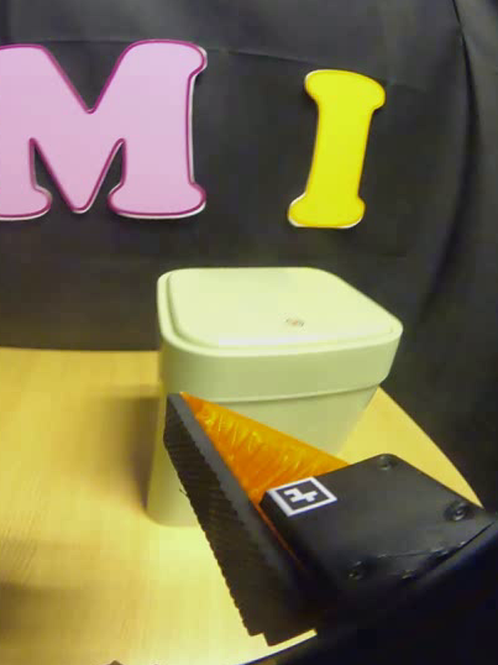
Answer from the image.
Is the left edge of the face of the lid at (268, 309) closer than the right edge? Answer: Yes
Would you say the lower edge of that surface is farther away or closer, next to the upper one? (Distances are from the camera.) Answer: Closer
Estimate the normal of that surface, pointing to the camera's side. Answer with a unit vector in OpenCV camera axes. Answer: (0.11, -0.88, -0.45)
